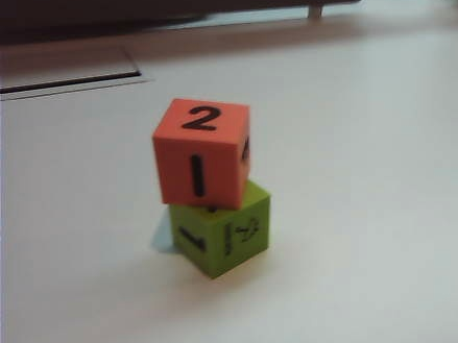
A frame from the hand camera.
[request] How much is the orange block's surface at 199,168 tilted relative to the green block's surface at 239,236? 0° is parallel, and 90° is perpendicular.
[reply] 45°.
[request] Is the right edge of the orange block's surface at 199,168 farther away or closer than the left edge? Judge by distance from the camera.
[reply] Closer.
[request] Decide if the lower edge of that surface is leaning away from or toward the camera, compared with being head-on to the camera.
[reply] Away.
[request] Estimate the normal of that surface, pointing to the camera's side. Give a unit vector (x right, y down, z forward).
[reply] x=-0.16, y=0.56, z=-0.82
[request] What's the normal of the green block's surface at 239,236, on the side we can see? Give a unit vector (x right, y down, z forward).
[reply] x=0.58, y=0.43, z=-0.69
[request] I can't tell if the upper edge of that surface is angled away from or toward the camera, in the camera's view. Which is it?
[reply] Toward.
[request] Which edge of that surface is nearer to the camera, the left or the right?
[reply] Left.
